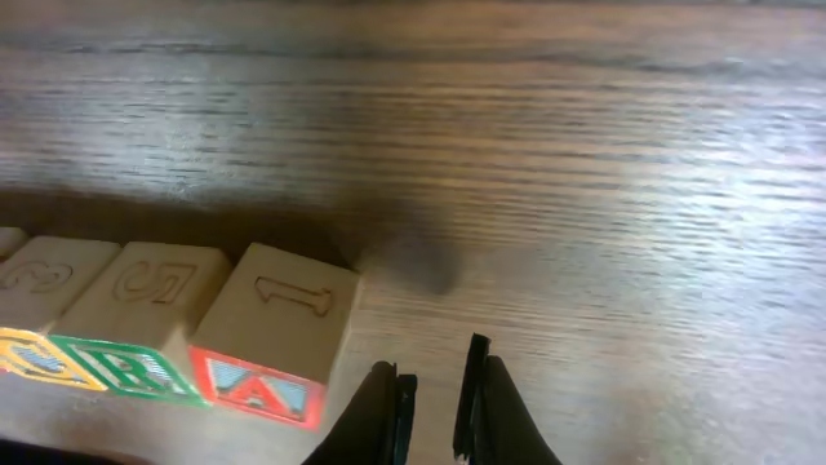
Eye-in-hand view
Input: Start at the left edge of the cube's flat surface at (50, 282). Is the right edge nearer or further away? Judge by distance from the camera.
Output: Nearer
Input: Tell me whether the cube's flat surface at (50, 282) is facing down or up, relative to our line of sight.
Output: Up
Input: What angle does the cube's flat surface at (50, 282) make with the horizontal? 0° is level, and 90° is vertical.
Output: 89 degrees
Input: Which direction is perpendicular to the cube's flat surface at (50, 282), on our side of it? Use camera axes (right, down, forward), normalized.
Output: (-0.07, -0.71, -0.70)
